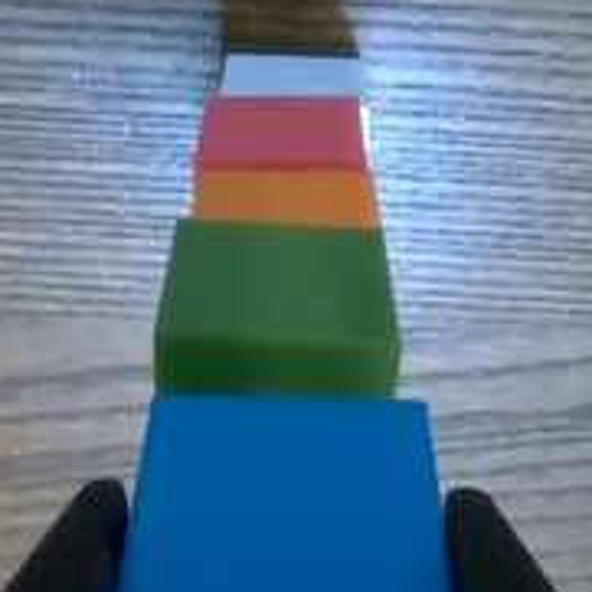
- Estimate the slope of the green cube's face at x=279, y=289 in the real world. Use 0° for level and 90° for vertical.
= 82 degrees
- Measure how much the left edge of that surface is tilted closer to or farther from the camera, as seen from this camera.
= closer by 6 degrees
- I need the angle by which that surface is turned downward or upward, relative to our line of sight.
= up by 52 degrees
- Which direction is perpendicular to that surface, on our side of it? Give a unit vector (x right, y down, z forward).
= [0.07, -0.78, -0.62]
